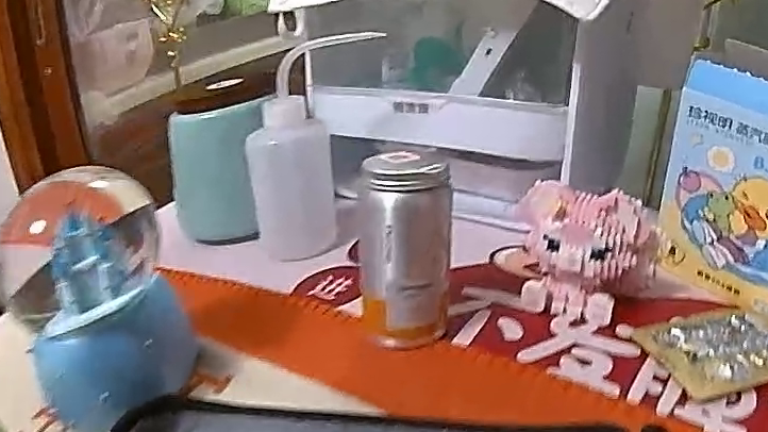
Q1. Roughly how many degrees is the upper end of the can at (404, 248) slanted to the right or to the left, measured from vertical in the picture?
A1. Right by 2 degrees.

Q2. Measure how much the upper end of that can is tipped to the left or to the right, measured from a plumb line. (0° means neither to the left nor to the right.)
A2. Right by 4 degrees.

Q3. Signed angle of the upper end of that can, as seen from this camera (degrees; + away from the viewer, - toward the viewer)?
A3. -21

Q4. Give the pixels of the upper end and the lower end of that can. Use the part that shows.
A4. (408, 150) and (403, 347)

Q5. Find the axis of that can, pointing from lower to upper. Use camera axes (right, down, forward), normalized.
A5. [-0.01, -0.96, -0.29]

